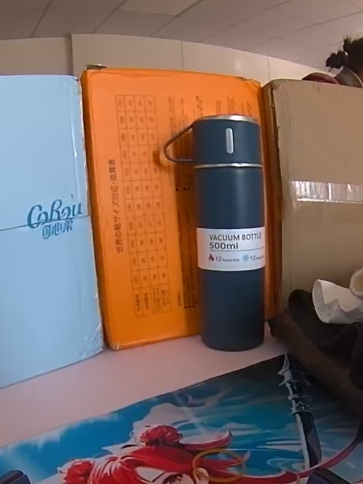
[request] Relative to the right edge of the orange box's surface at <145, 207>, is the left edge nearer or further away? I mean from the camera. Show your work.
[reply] Normal (right, down, forward): [0.42, 0.05, -0.90]
Result: Nearer.
